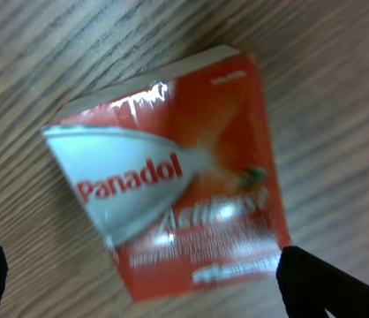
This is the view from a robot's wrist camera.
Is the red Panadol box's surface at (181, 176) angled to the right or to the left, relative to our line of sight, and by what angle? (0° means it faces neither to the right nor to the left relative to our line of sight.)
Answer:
to the right by 5 degrees
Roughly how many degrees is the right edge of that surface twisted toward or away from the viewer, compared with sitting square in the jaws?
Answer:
toward the viewer by 3 degrees
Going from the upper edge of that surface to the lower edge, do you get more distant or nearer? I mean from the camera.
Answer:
more distant
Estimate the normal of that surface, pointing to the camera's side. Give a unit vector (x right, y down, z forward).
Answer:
x=0.08, y=0.38, z=-0.92
